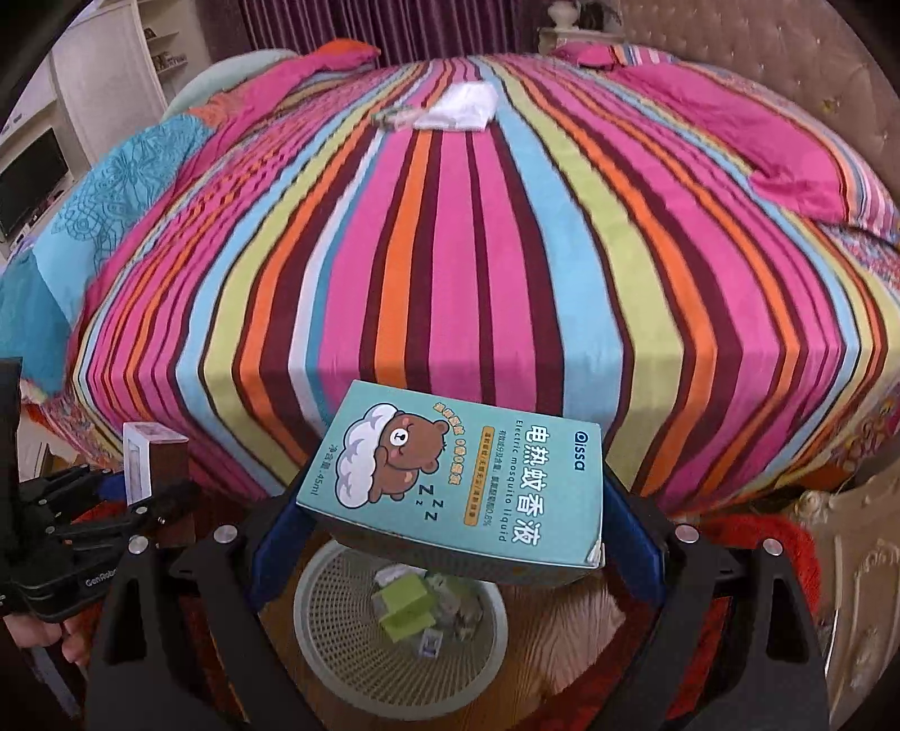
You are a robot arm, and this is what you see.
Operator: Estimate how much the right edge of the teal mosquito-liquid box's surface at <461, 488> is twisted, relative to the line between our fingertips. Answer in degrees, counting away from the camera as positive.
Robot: 1
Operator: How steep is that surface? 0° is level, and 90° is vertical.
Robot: 11 deg
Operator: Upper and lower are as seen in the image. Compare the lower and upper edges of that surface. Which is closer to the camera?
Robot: the lower edge
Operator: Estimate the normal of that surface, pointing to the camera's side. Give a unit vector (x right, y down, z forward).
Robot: x=0.00, y=-0.66, z=-0.75
